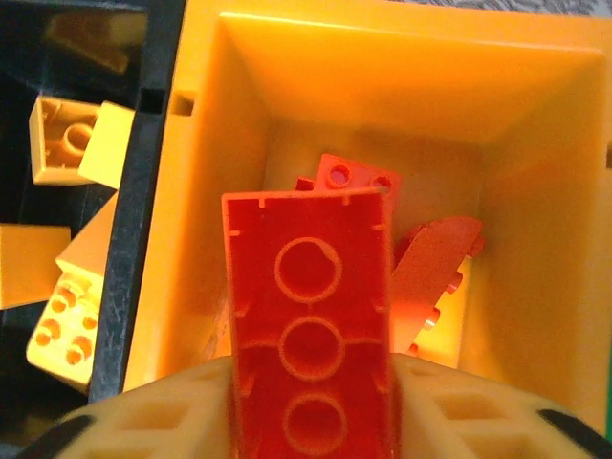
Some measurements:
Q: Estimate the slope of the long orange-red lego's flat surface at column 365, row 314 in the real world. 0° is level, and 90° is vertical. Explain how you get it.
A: Normal (right, down, forward): [0.02, 0.06, -1.00]
Up: [-0.09, -0.04, -0.99]
Result: 8 degrees
